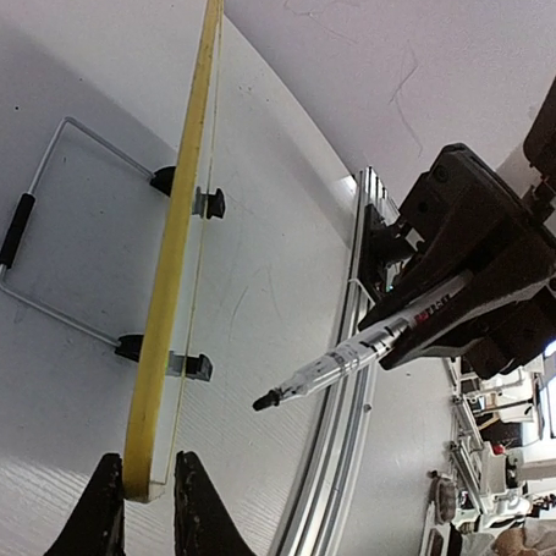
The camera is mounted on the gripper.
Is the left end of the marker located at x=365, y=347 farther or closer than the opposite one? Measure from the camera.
closer
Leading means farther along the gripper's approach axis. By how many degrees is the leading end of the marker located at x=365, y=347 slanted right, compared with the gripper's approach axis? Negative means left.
64
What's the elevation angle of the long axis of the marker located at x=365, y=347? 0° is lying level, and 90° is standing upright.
21°
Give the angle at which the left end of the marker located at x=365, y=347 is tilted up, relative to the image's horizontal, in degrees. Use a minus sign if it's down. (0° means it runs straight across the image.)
-33
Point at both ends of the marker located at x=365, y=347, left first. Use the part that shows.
x=255, y=411 and x=469, y=273
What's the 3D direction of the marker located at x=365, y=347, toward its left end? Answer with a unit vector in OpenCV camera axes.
(-0.76, 0.29, -0.58)
